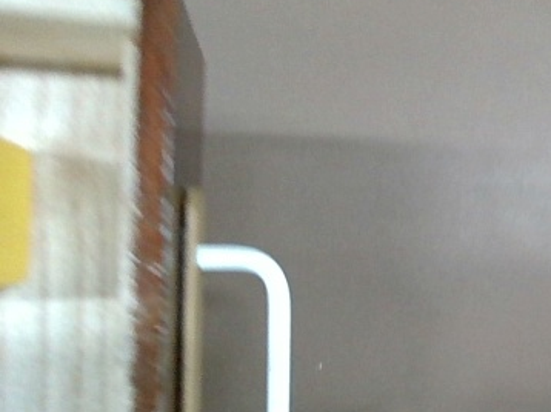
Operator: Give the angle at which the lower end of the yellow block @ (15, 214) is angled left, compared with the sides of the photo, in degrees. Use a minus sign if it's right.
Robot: 2
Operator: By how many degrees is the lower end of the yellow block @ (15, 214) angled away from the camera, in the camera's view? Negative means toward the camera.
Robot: -1
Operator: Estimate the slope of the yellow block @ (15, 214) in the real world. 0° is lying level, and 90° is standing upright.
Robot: 2 deg
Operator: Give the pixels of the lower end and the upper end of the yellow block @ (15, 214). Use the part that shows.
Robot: (13, 286) and (17, 141)
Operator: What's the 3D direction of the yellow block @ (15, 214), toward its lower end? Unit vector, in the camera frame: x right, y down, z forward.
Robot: [-0.03, 1.00, -0.05]
